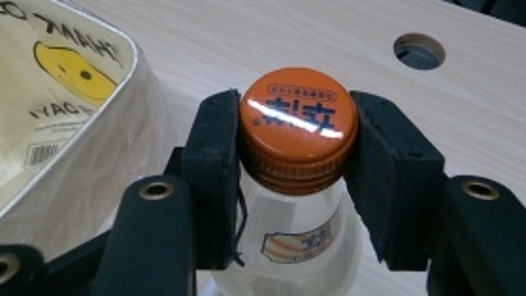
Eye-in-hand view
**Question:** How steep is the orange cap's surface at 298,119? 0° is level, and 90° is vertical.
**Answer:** 6 deg.

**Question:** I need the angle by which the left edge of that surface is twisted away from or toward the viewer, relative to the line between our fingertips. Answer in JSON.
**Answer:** {"direction": "none", "degrees": 0}

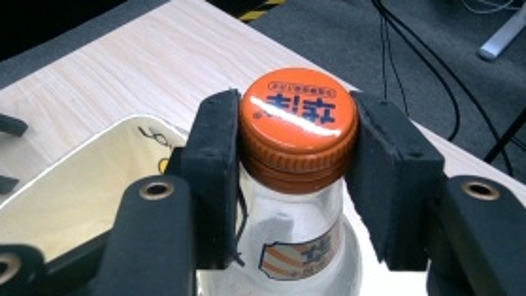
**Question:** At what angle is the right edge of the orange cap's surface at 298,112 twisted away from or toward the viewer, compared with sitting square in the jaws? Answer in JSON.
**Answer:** {"direction": "none", "degrees": 0}

